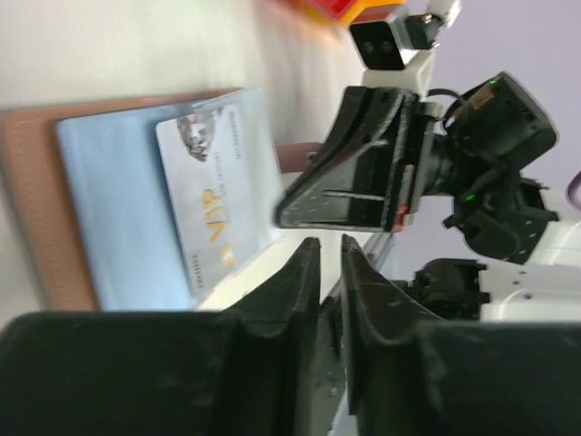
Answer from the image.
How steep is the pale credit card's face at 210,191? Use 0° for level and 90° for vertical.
3 deg
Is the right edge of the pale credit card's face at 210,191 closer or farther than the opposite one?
farther
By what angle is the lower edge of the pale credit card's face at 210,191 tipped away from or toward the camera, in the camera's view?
6 deg toward the camera
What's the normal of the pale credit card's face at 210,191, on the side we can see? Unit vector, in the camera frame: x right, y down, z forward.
(0.92, -0.03, -0.38)
